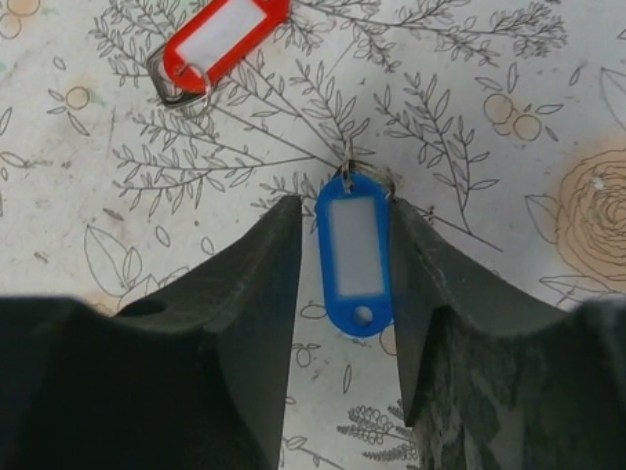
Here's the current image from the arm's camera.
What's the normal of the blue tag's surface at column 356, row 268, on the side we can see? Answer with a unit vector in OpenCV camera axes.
(-0.15, -0.01, -0.99)
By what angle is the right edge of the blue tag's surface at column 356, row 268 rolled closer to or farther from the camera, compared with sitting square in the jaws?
closer to the camera by 5°
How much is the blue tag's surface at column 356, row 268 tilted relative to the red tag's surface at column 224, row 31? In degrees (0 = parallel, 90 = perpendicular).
3°
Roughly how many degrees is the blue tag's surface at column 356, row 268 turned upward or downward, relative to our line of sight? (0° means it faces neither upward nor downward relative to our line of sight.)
downward by 3°
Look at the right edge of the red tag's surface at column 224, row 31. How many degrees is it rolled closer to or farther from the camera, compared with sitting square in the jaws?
closer to the camera by 7°
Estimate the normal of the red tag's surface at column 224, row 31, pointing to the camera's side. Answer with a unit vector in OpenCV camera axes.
(-0.19, -0.03, -0.98)
